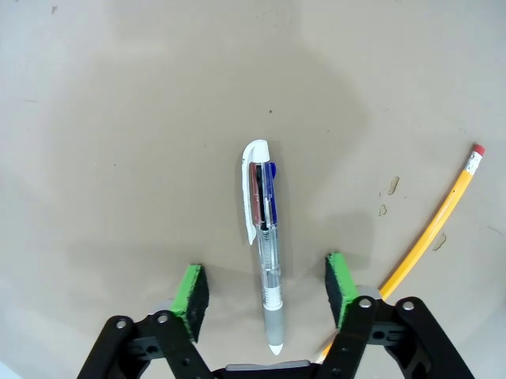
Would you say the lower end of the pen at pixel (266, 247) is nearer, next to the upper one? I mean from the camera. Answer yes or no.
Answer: no
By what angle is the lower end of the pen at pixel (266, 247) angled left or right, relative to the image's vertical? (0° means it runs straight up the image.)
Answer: right by 7 degrees
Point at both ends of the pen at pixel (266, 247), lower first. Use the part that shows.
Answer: (278, 354) and (253, 140)
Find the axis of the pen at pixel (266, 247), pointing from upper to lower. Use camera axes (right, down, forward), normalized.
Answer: [0.12, 0.93, 0.36]
